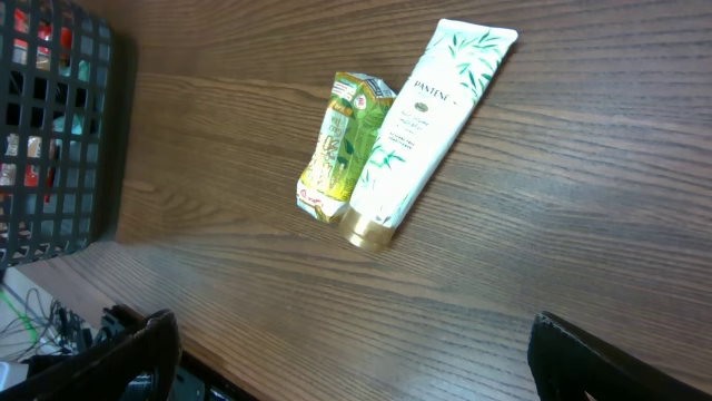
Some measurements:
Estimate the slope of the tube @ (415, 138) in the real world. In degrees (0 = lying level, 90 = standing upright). 8°
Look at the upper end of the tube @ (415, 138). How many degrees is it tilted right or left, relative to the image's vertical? Right by 28°
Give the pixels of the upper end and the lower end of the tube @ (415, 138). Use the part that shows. (480, 13) and (358, 246)
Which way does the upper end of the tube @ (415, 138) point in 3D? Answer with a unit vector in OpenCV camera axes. (0.46, -0.89, -0.07)
